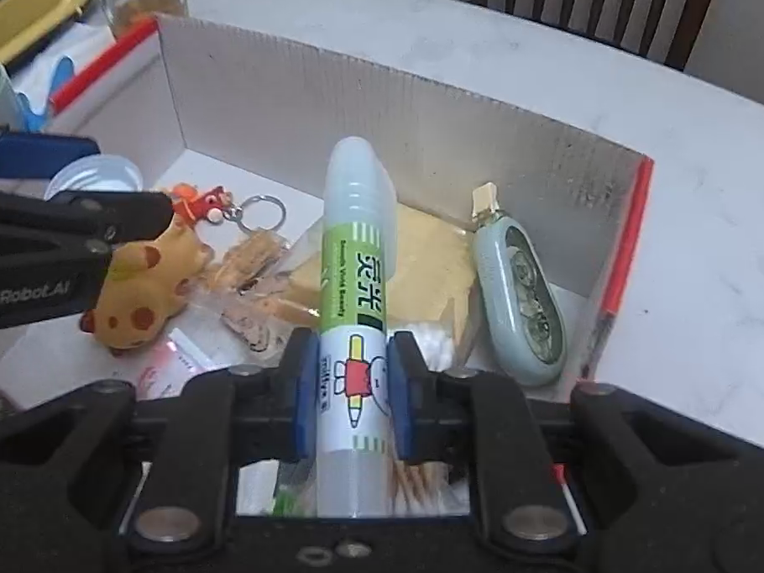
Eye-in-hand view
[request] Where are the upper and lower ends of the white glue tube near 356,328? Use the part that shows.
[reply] 363,137 and 349,517
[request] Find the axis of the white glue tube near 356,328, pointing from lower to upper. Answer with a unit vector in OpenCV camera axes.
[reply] [0.00, -0.77, 0.64]
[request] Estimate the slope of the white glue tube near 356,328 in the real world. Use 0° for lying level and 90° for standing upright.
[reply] 6 degrees
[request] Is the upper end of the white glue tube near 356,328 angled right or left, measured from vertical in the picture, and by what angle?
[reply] right by 2 degrees
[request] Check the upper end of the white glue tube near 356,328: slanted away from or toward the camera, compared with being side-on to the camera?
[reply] away
